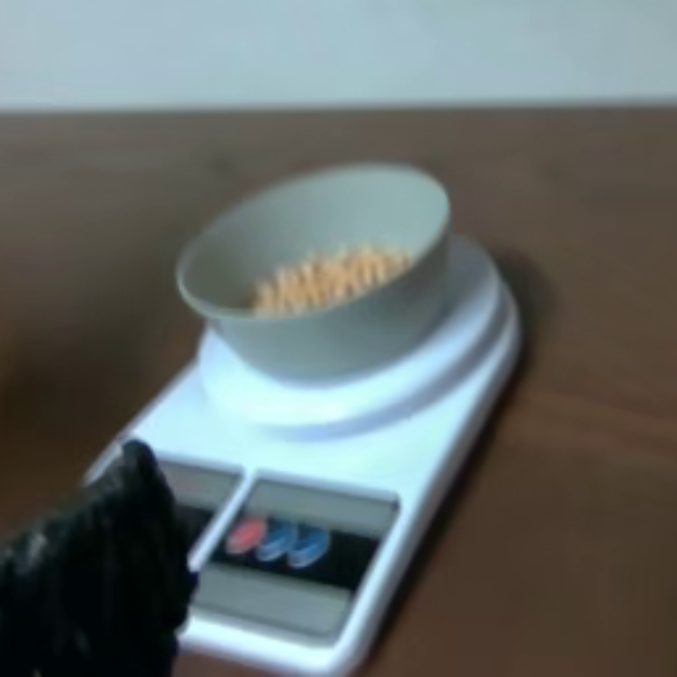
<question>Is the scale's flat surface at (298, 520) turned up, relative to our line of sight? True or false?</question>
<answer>True</answer>
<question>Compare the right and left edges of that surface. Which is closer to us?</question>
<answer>Right</answer>
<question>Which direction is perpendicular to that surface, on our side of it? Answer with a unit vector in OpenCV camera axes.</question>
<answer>[-0.33, -0.71, -0.62]</answer>
